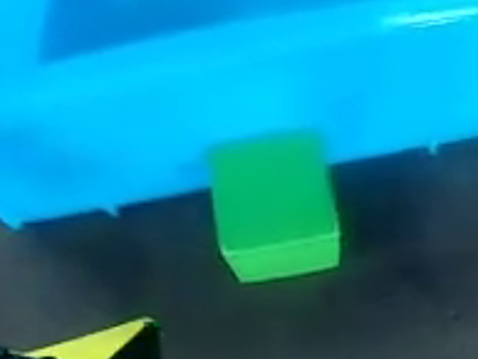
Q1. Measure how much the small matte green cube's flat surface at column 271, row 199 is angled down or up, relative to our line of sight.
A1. up by 21 degrees

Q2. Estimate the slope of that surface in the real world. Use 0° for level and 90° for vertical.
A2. 3 degrees

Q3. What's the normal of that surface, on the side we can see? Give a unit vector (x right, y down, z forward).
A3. [-0.15, -0.39, -0.91]

